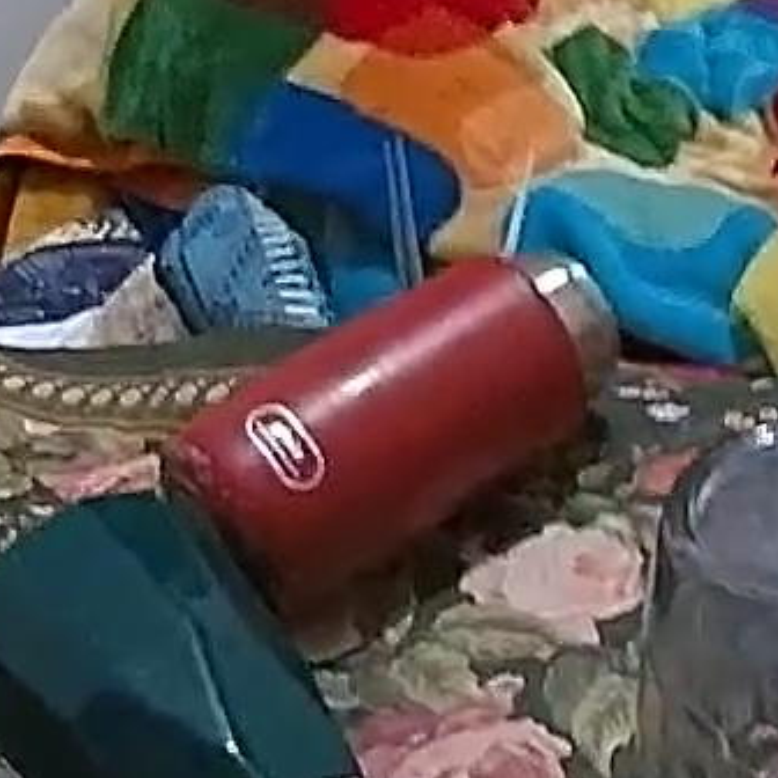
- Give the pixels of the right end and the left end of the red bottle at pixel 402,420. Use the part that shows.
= 605,298 and 205,547
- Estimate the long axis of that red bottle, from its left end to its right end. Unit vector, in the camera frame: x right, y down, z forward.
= x=0.78, y=-0.46, z=0.42
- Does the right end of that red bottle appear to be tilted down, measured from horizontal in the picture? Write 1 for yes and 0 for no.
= 0
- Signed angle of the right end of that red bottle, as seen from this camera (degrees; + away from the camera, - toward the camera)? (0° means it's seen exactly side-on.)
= 25
